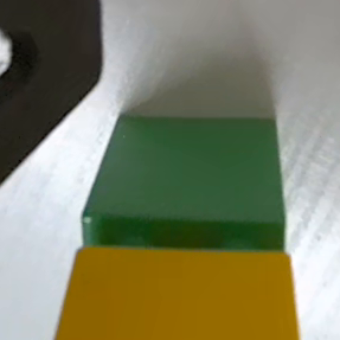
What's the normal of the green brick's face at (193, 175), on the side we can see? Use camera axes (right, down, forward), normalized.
(0.00, -0.87, -0.49)
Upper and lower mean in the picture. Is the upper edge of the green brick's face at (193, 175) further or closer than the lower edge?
further
